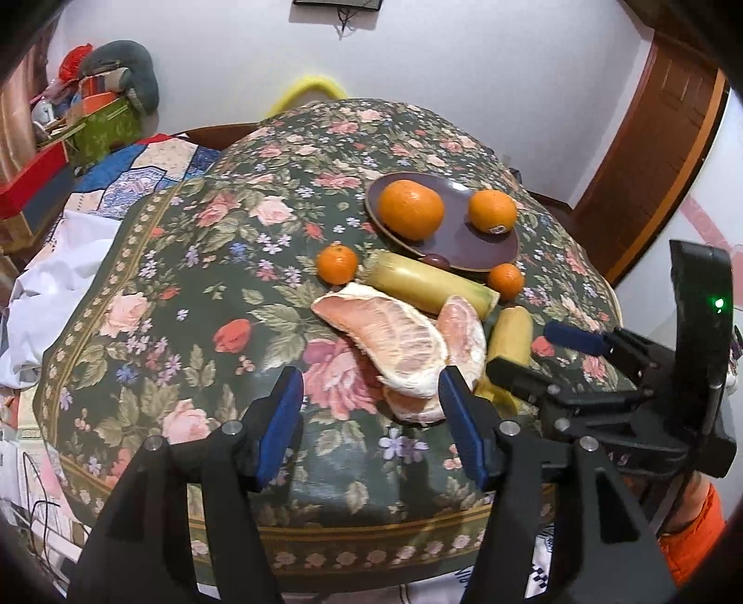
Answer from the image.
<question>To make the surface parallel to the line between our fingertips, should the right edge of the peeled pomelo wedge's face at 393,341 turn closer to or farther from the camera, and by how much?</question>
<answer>turn it 4° farther from the camera</answer>
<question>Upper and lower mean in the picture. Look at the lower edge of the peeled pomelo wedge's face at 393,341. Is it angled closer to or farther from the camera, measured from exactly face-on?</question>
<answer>closer to the camera</answer>
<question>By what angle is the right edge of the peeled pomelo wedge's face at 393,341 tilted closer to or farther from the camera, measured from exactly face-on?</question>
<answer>2° closer to the camera</answer>
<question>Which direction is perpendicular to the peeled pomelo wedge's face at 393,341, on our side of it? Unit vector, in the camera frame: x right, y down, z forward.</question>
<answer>[-0.07, -0.84, -0.54]</answer>
